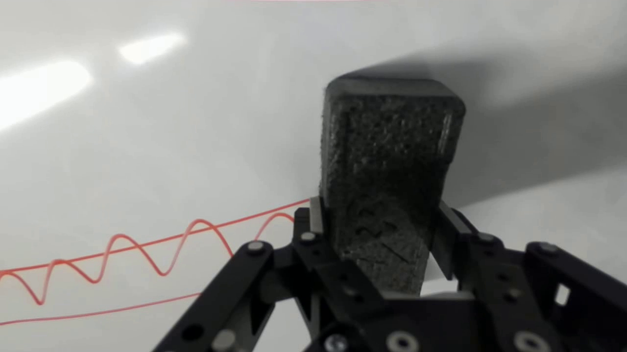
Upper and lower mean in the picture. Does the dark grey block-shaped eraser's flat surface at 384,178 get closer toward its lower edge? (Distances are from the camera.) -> No
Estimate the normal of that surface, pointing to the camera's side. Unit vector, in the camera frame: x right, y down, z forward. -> [0.05, 0.41, -0.91]
